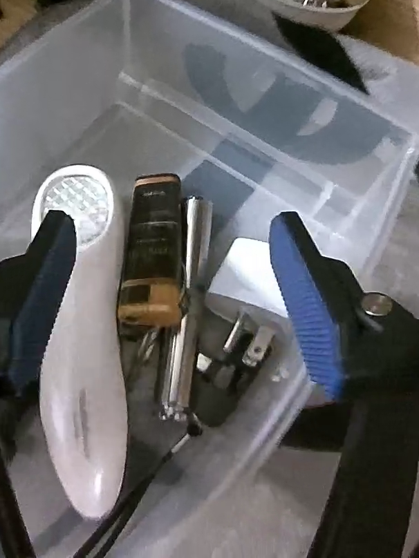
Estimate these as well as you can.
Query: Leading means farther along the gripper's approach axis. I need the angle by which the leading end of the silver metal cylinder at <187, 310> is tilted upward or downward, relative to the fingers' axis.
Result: Upward by 34 degrees
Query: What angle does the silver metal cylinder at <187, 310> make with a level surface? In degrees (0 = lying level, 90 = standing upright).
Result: 0 degrees
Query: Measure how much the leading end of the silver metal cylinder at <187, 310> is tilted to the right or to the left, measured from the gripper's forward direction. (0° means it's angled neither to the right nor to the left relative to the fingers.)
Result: To the right by 11 degrees
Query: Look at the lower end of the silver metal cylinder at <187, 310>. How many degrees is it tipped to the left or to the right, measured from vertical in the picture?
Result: To the left by 9 degrees
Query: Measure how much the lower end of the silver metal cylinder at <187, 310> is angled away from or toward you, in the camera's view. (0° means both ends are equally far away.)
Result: Toward me by 16 degrees
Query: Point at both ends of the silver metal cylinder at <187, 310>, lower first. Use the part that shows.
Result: <168, 420> and <205, 198>
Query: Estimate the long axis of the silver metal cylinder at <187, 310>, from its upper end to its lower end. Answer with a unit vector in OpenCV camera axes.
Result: x=-0.12, y=0.93, z=-0.34
